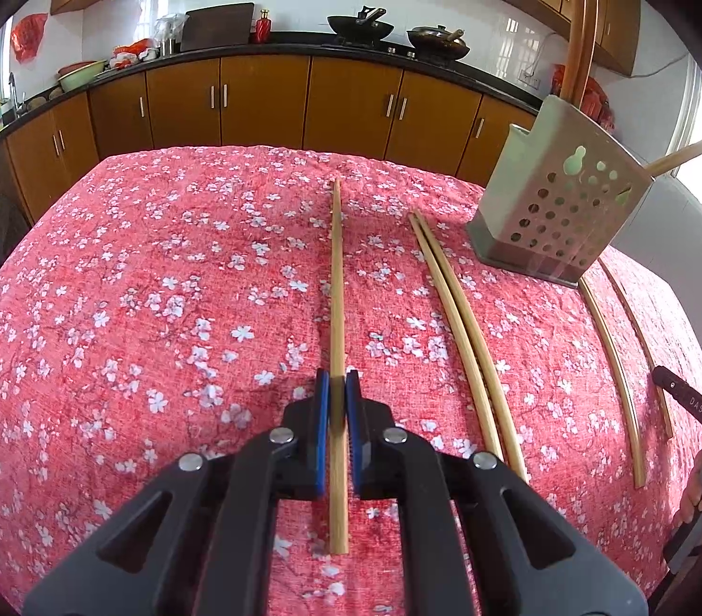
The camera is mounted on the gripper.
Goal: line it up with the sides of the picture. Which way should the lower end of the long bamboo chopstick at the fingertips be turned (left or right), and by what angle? 0°
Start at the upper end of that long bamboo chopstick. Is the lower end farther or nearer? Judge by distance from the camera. nearer
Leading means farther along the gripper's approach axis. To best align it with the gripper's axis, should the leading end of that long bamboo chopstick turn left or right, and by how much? 0°
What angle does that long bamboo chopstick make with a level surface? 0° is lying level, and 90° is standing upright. 0°
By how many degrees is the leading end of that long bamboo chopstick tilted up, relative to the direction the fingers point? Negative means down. 36
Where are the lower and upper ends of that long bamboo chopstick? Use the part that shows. (337, 554) and (336, 176)
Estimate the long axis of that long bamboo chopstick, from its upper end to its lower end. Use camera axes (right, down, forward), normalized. x=0.03, y=0.78, z=-0.63
